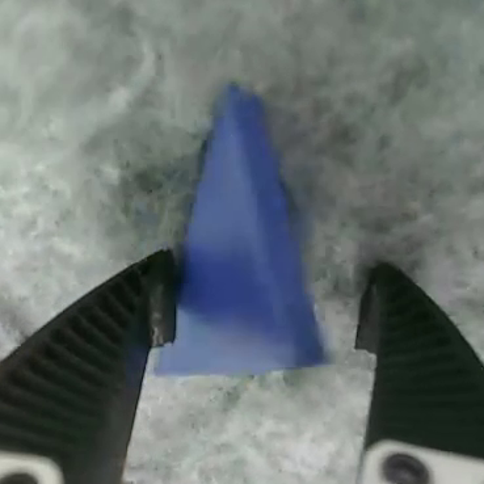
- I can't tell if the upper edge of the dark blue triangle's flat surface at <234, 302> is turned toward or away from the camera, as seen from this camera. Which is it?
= Toward.
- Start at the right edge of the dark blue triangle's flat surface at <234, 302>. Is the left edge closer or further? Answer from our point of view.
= Further.
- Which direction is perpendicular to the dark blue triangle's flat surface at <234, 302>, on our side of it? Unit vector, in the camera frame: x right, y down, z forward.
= [-0.49, 0.24, -0.84]
